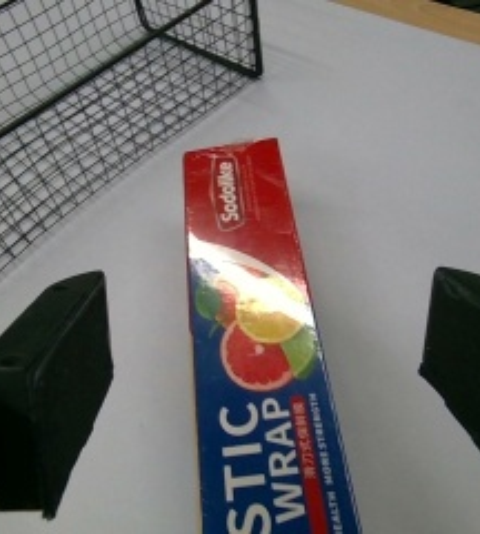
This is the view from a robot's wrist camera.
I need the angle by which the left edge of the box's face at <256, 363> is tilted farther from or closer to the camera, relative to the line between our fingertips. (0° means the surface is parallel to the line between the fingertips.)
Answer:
8° farther from the camera
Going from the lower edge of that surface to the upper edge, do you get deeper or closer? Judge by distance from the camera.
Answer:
deeper
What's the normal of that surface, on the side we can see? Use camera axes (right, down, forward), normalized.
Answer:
x=-0.11, y=-0.57, z=-0.82
